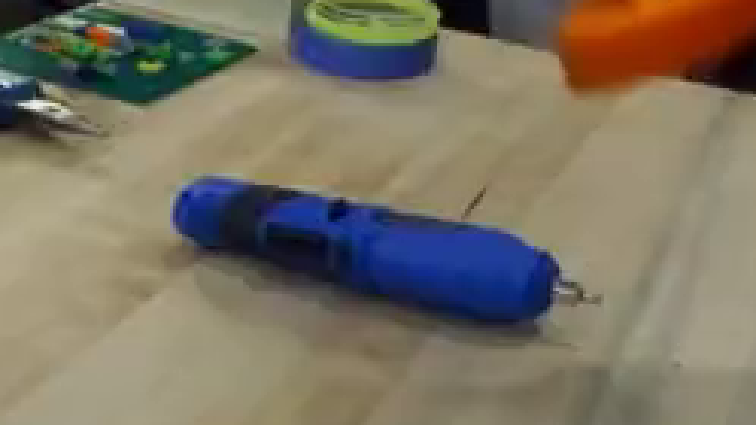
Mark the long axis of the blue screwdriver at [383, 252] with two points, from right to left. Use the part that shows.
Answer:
[592, 301] and [175, 202]
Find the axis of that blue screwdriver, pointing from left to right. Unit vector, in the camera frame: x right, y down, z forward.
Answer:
x=0.93, y=0.21, z=-0.29
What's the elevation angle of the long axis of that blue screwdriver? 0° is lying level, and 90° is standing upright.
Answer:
2°.
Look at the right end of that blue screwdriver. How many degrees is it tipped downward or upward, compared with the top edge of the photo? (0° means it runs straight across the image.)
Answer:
13° down.
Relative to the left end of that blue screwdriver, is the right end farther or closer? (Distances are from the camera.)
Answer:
Closer.
